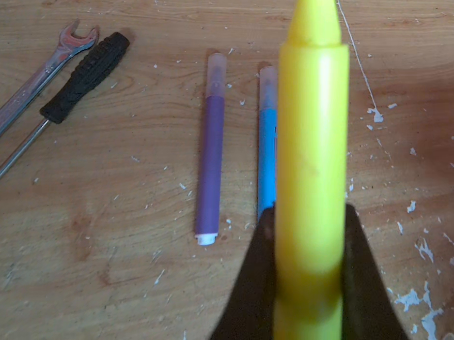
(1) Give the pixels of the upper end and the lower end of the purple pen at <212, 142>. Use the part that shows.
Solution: <218, 53> and <205, 245>
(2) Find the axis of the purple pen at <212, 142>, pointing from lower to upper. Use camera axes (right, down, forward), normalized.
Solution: [0.01, -0.99, 0.14]
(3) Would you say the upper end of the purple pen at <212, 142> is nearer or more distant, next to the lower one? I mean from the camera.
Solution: More distant
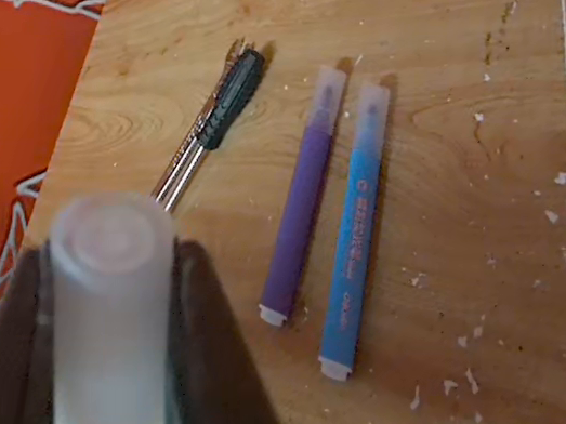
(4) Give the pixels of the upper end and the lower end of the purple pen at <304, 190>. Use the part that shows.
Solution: <333, 68> and <272, 325>
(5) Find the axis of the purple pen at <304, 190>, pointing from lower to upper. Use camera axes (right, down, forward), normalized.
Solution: [0.31, -0.95, 0.11]
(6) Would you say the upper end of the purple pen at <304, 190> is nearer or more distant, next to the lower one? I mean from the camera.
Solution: More distant
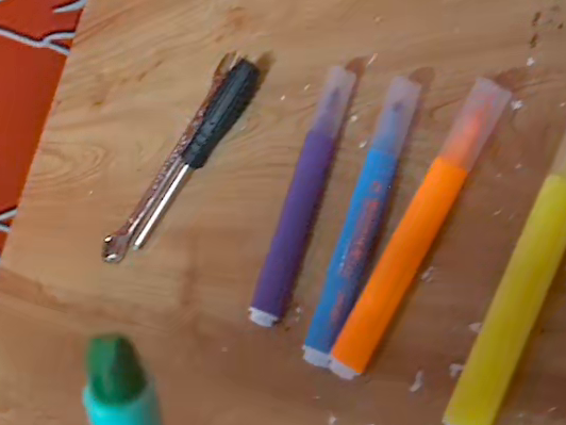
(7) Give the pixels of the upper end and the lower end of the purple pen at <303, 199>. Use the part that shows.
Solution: <345, 67> and <262, 326>
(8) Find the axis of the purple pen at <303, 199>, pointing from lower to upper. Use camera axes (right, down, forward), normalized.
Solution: [0.32, -0.93, 0.20]
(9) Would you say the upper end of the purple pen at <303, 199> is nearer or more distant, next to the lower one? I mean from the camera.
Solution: More distant
